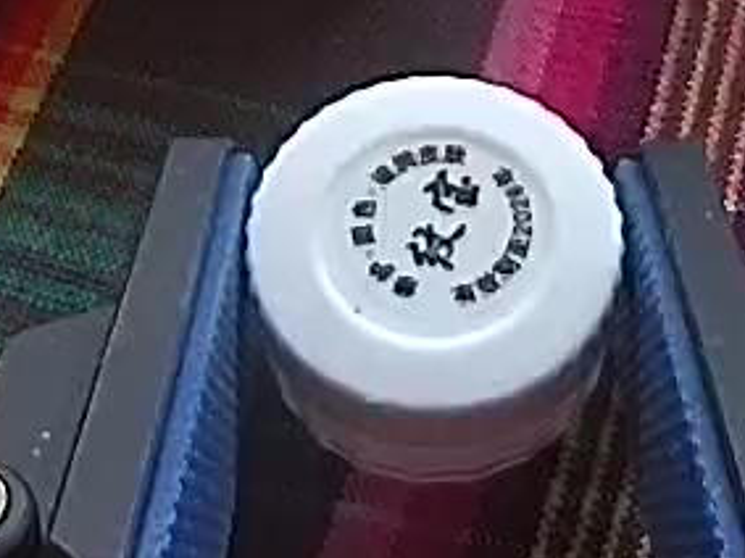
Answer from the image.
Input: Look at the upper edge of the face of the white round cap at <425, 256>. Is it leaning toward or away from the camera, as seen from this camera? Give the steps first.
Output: Normal (right, down, forward): [-0.08, -0.35, -0.93]
Result: Away
